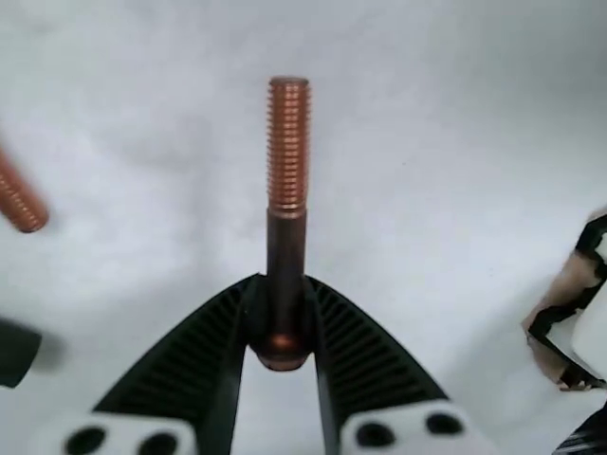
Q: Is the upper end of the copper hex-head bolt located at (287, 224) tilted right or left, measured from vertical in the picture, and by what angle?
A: 2° right
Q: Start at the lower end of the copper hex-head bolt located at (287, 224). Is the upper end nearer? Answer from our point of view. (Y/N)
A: Y
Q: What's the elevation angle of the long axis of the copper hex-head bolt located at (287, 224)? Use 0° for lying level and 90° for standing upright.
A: 2°
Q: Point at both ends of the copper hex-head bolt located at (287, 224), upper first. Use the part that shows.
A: (293, 77) and (282, 370)
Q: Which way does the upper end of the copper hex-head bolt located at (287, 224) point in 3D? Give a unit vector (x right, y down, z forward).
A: x=0.05, y=-0.90, z=-0.43
